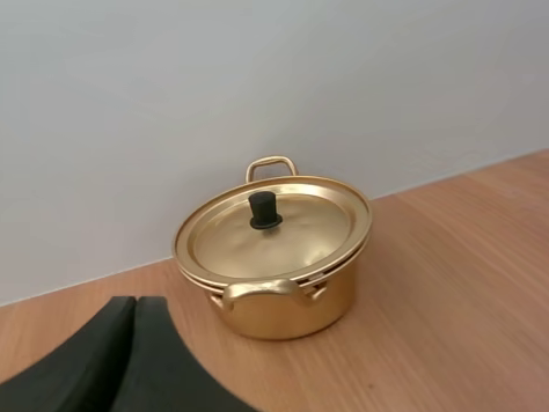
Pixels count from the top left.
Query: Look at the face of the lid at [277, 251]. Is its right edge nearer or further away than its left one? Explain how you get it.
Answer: Normal (right, down, forward): x=-0.21, y=-0.86, z=-0.46
Result: Nearer
